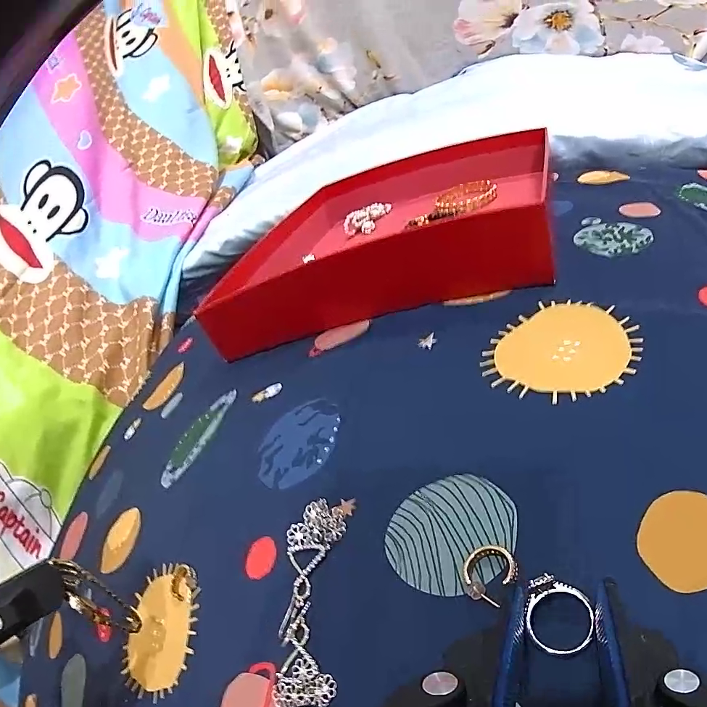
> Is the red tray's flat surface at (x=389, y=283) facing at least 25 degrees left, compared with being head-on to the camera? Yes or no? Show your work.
Normal (right, down, forward): x=-0.27, y=0.65, z=-0.71
Result: No
